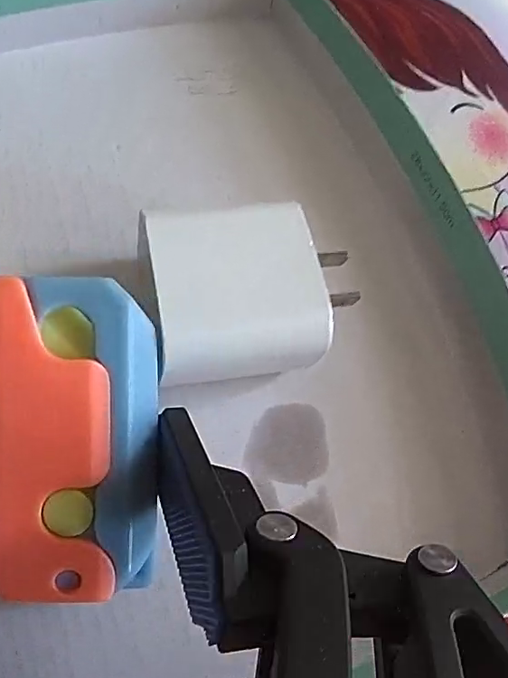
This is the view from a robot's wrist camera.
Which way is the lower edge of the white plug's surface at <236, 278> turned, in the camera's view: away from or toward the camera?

toward the camera

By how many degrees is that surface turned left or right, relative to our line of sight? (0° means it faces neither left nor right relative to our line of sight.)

15 degrees right

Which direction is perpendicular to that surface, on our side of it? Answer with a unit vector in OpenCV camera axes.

x=0.27, y=-0.34, z=-0.90

